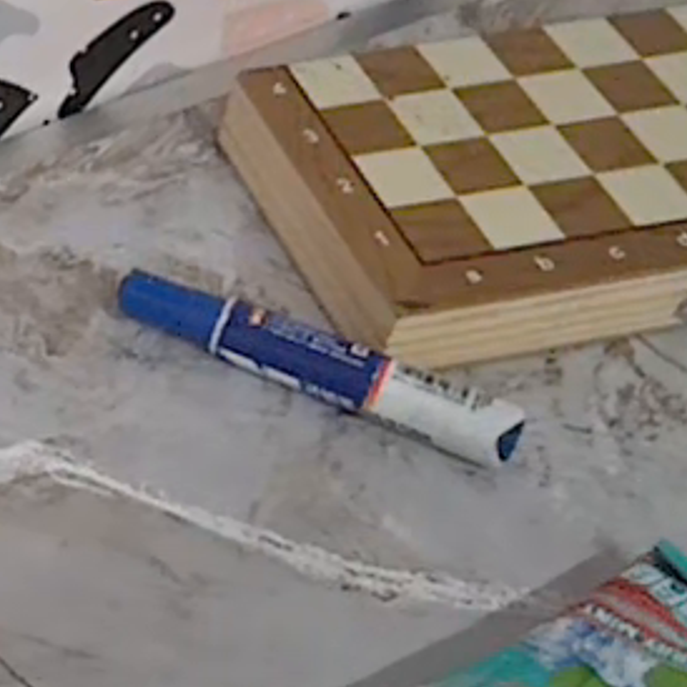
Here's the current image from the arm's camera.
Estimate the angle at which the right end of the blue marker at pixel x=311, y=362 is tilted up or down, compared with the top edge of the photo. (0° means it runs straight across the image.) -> Down by 22°
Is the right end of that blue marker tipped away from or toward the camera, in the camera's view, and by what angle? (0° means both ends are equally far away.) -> Toward by 5°
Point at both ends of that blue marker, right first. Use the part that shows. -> x=517, y=444 and x=120, y=286
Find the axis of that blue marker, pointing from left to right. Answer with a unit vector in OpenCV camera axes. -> x=0.92, y=0.37, z=-0.07
